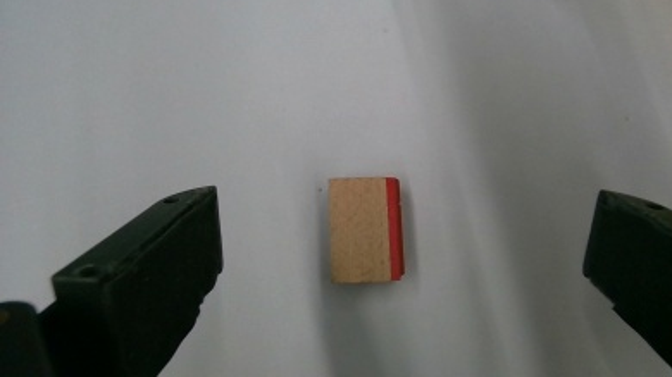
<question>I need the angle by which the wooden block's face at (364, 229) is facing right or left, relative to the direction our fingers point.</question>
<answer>Left by 2°.</answer>
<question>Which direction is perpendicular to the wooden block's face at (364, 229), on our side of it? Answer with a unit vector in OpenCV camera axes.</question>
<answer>x=-0.10, y=-0.18, z=-0.98</answer>
